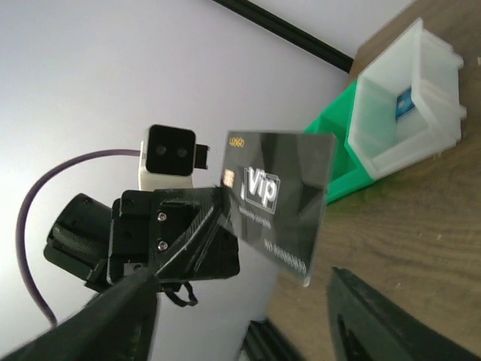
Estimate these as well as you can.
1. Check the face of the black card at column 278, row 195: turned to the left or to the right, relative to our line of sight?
left
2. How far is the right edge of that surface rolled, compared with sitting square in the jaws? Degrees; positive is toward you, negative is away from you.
60
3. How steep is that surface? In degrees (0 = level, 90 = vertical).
24 deg
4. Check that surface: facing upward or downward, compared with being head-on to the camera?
up
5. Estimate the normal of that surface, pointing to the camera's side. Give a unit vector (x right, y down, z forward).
[-0.87, -0.11, -0.48]
